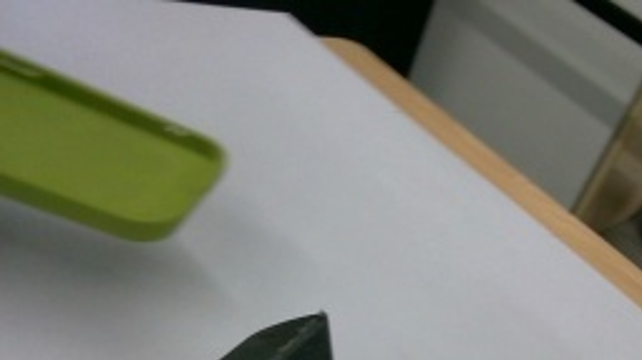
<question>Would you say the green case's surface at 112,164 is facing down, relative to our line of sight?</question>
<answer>No.</answer>
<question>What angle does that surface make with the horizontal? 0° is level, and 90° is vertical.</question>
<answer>5°.</answer>
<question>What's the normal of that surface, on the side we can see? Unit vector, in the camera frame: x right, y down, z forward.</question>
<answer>x=0.25, y=-0.78, z=-0.58</answer>
